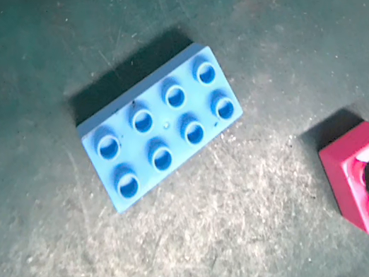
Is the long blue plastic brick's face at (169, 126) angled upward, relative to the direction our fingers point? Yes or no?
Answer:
yes
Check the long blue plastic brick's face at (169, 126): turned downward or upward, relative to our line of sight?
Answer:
downward
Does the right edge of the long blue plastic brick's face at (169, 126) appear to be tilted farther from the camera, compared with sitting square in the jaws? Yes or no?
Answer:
yes
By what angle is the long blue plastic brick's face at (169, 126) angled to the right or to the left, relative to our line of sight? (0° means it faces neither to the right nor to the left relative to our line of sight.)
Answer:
to the right by 16°
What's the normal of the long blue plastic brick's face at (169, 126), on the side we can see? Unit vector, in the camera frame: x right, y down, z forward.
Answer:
x=0.30, y=0.20, z=-0.93
